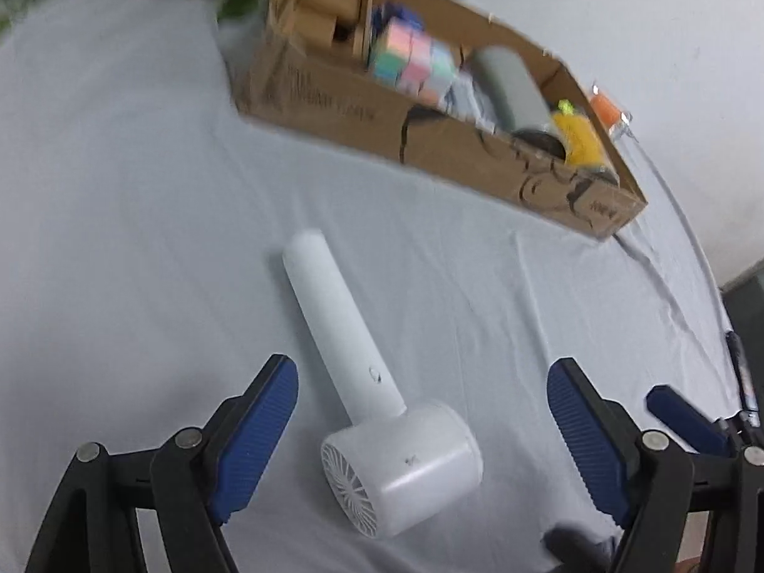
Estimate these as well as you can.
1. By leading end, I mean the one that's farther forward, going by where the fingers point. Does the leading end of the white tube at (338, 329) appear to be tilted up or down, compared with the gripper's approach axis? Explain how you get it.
Ends: upper (300, 233); lower (381, 423)
Axis, lower to upper (right, down, forward): x=-0.41, y=-0.82, z=0.41
Fingers: x=0.09, y=-0.35, z=0.93
Result: Up.
